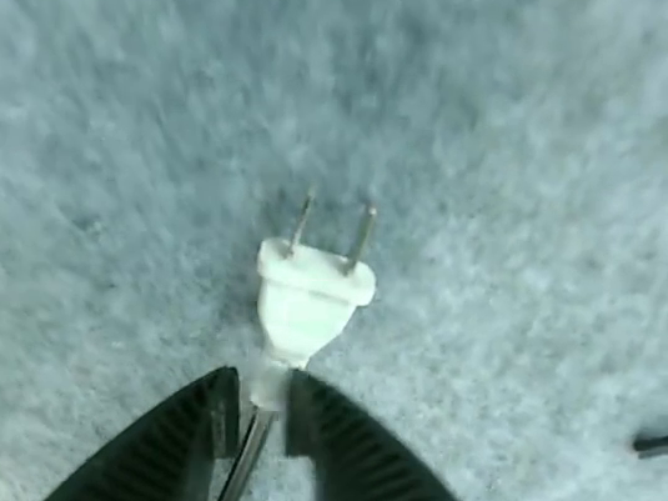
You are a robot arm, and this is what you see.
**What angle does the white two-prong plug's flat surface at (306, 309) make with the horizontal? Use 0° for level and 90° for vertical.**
5 degrees

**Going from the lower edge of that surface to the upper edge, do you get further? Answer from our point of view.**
no

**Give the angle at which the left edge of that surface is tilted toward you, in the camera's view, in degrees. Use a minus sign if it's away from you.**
-3

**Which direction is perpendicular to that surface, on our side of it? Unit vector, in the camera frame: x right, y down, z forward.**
(0.00, 0.38, -0.93)

